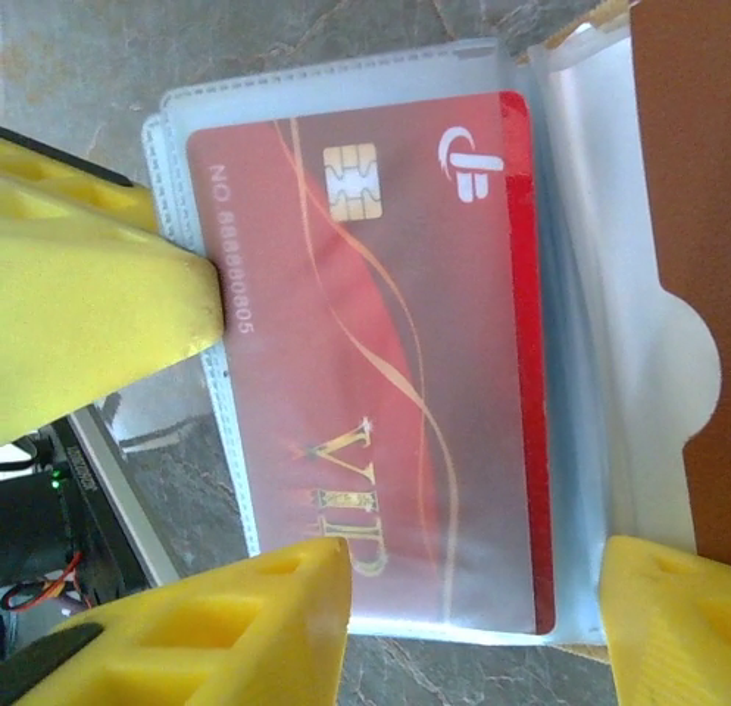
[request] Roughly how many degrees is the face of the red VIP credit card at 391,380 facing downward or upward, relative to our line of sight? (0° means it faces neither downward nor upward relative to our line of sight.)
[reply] down by 16°
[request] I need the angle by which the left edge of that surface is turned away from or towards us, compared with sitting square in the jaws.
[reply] away by 14°
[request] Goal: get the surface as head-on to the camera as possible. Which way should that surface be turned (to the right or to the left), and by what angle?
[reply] turn it right by 23°
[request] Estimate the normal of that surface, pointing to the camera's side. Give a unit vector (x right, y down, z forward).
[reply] [-0.42, 0.22, -0.88]
